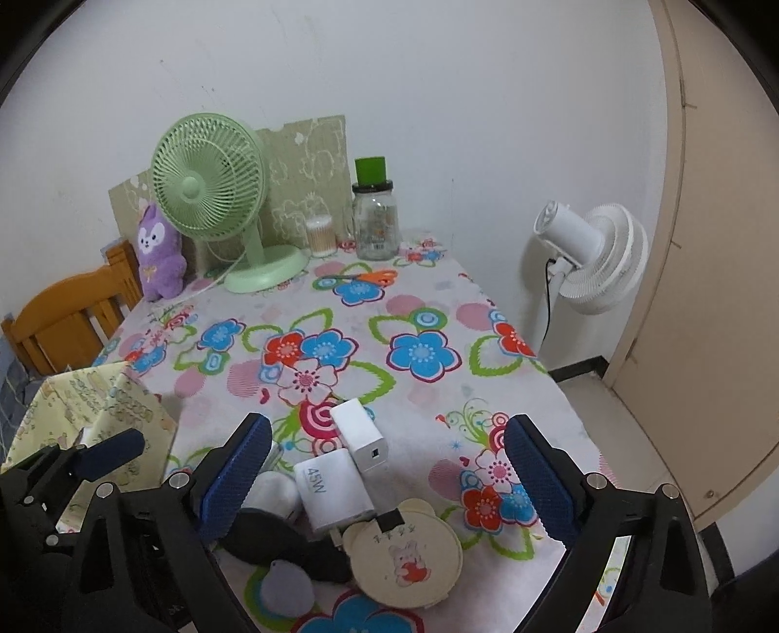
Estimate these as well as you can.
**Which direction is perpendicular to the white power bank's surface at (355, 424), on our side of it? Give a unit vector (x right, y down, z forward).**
(-0.08, -0.80, -0.60)

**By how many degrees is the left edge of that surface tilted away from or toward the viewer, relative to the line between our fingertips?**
away from the viewer by 5 degrees

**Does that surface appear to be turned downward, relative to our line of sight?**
no

